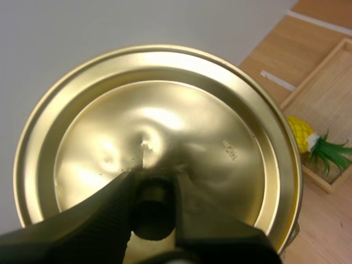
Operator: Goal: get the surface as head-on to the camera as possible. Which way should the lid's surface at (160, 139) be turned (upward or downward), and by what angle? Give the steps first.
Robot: Normal (right, down, forward): (-0.01, 0.12, -0.99)
Result: turn it up by 9 degrees
